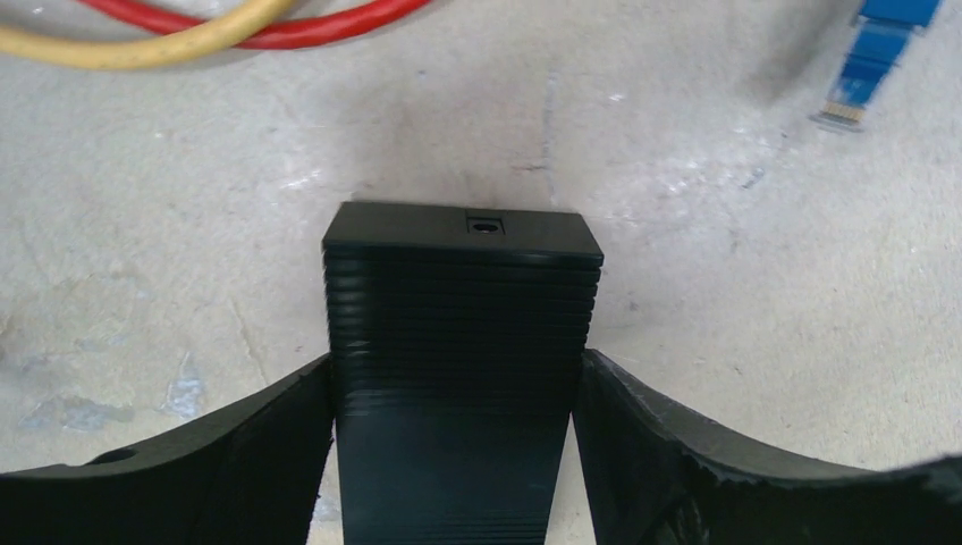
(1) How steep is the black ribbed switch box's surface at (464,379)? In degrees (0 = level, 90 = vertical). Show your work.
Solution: Normal (right, down, forward): x=0.04, y=0.43, z=-0.90
Up: x=0.00, y=0.43, z=-0.90
Result: 3 degrees.
